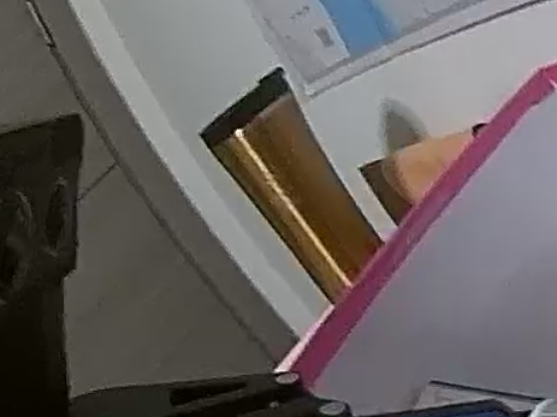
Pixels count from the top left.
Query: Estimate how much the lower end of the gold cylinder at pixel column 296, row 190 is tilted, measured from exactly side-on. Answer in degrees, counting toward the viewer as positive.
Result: -15
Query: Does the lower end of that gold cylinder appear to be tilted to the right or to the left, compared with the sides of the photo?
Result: To the right.
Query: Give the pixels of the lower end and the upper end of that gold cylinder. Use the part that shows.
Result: column 360, row 280 and column 237, row 96
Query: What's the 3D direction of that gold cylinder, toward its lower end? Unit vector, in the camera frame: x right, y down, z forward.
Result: x=0.58, y=0.77, z=0.27
